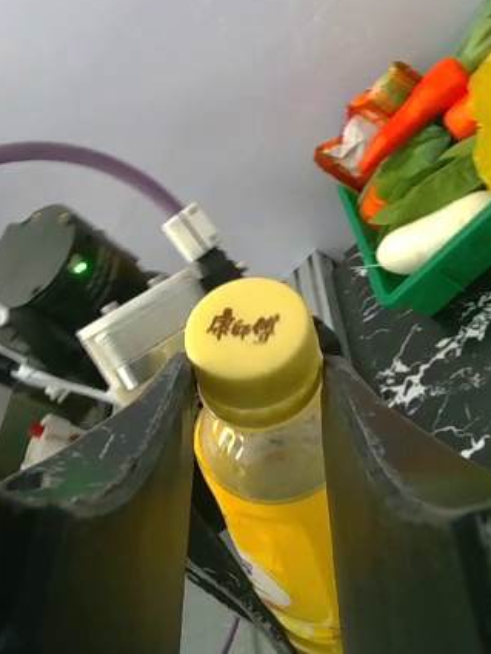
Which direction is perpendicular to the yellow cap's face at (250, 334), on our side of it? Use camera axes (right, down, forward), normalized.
x=-0.22, y=-0.55, z=-0.81

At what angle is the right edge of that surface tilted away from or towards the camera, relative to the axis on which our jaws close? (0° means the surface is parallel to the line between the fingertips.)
towards by 10°

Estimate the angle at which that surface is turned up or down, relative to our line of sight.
up by 34°

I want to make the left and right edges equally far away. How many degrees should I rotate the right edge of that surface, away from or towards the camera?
turn it away from the camera by 14°

